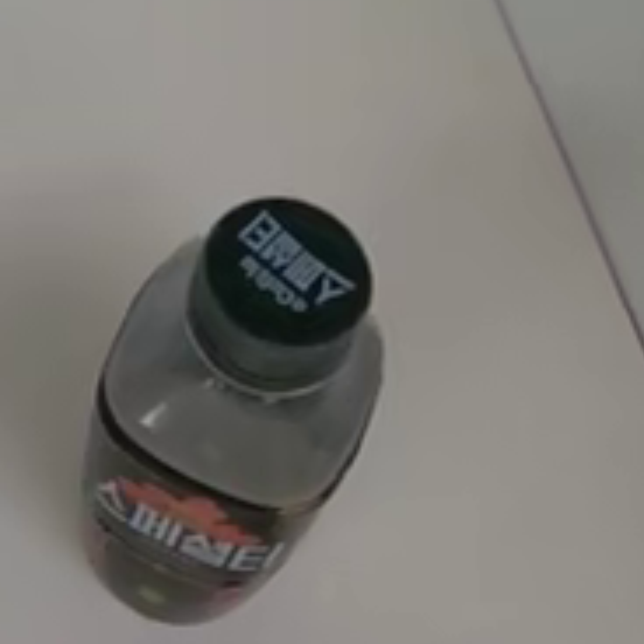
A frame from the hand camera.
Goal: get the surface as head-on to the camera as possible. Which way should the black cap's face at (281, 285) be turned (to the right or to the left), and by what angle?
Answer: turn it 14 degrees left
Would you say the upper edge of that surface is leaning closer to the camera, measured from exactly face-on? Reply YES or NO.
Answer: NO
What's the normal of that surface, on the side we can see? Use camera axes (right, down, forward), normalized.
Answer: (0.24, -0.47, -0.85)
